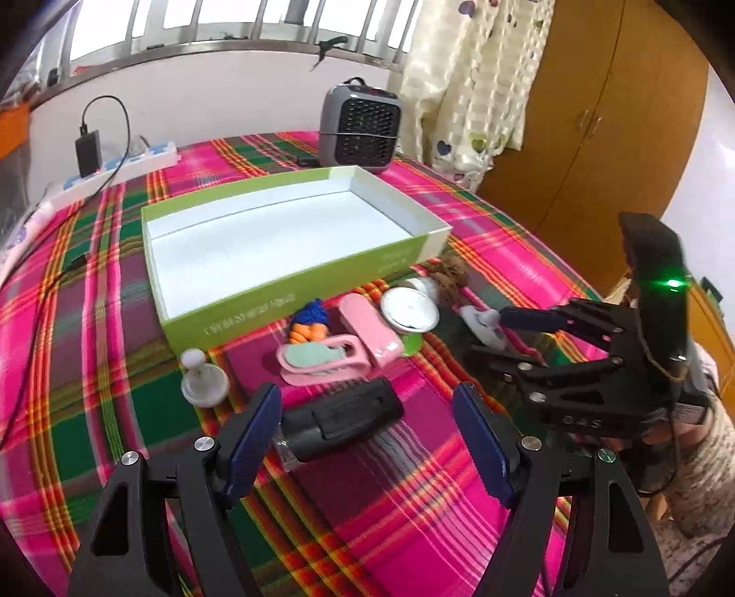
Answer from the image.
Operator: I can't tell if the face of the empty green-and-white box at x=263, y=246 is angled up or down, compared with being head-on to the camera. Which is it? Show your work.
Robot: Normal (right, down, forward): [0.23, -0.69, -0.69]
Result: up
